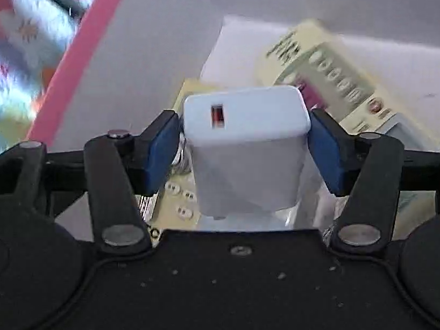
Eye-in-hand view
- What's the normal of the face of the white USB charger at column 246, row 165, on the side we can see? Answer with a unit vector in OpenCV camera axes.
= x=-0.02, y=0.72, z=-0.69
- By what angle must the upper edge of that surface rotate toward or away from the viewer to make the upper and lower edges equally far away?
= Turn it away from the viewer by 46 degrees.
